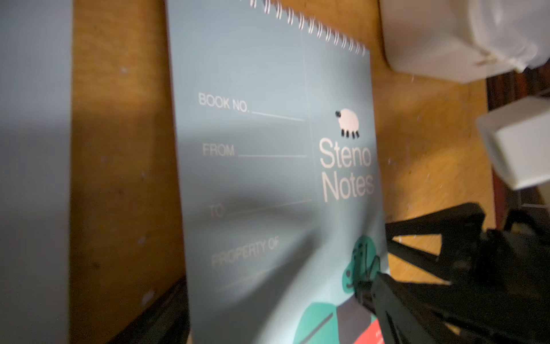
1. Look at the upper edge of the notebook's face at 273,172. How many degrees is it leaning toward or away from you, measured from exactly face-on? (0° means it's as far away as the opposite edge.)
5 degrees away
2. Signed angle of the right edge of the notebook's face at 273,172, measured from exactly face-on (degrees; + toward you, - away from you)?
-32
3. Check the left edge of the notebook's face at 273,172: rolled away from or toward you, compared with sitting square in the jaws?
toward
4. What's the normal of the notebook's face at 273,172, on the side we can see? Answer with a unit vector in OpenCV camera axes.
[0.54, -0.07, -0.84]
